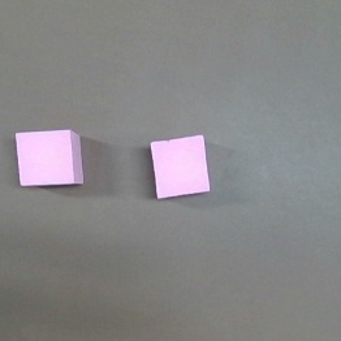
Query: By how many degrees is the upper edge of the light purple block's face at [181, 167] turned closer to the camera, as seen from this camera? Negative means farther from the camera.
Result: -2
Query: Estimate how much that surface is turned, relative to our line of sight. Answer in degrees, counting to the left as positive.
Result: 3
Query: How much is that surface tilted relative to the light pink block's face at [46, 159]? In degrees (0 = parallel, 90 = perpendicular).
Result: 3°
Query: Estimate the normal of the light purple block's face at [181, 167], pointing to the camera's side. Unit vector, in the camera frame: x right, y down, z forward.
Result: [-0.07, -0.03, -1.00]
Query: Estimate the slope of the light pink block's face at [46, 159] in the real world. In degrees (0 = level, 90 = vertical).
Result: 1°
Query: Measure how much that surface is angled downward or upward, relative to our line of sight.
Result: 3° up
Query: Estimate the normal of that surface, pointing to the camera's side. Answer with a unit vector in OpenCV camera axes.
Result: [-0.02, -0.04, -1.00]
